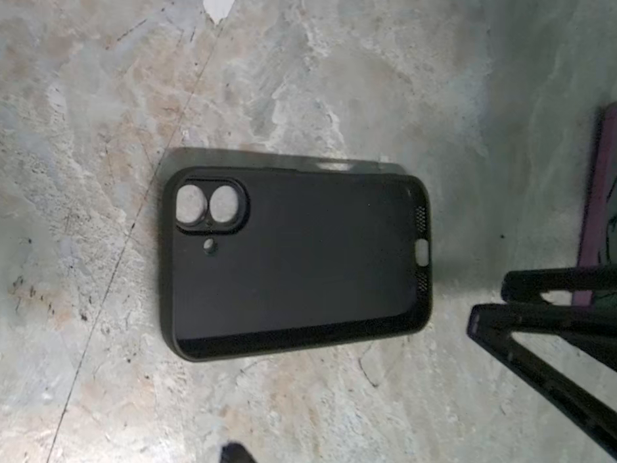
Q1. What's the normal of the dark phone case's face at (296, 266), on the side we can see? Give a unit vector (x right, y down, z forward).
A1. x=0.70, y=0.00, z=-0.71

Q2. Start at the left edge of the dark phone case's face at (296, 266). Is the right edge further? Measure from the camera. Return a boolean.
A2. True

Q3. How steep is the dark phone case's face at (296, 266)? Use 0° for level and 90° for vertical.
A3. 0 degrees

